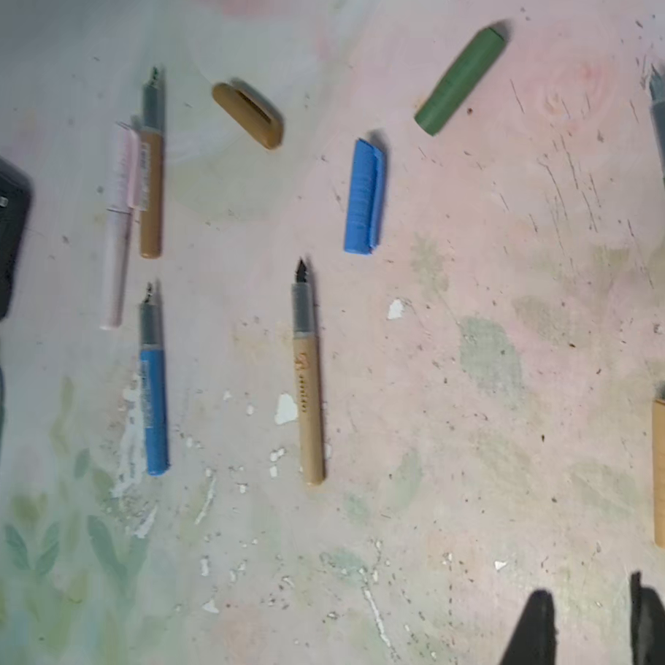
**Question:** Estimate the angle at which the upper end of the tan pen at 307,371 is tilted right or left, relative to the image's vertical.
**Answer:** Left by 4 degrees

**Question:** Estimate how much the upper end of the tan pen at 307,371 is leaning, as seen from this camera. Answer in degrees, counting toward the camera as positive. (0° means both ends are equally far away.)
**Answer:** 0

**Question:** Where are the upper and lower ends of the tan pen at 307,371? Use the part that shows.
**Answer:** 300,259 and 314,485

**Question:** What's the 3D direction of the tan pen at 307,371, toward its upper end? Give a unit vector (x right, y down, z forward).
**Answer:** [-0.06, -1.00, 0.07]

